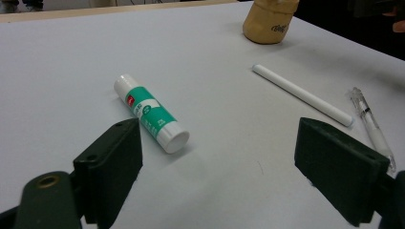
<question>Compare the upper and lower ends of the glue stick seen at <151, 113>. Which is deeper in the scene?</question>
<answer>upper</answer>
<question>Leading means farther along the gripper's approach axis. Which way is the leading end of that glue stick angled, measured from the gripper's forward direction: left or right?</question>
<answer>left</answer>
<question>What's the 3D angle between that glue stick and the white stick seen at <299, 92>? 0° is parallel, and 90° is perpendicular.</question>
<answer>3°</answer>
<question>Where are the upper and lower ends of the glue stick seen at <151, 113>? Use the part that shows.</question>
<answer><119, 76> and <181, 148></answer>
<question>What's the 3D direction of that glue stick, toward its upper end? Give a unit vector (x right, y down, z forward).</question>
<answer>(-0.65, -0.61, 0.46)</answer>
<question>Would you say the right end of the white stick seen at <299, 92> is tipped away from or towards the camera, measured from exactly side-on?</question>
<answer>towards</answer>
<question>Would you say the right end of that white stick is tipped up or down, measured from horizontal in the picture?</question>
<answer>down</answer>
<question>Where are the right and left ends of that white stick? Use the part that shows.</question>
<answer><352, 123> and <253, 65></answer>
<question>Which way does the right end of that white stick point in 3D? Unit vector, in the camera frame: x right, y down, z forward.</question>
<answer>(0.68, 0.57, -0.47)</answer>
